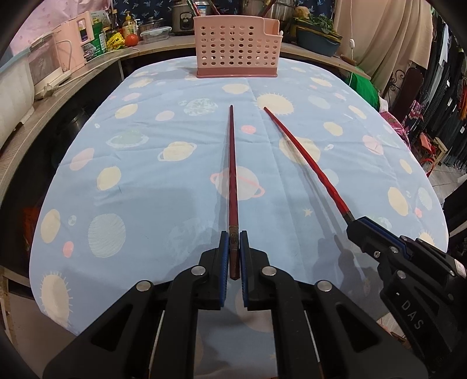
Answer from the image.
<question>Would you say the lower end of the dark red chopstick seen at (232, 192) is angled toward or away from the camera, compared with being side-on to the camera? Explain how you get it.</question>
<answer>Ends: lower (234, 280); upper (231, 105)
Axis, upper to lower (right, down, forward): [0.02, 0.77, -0.64]
Result: toward</answer>
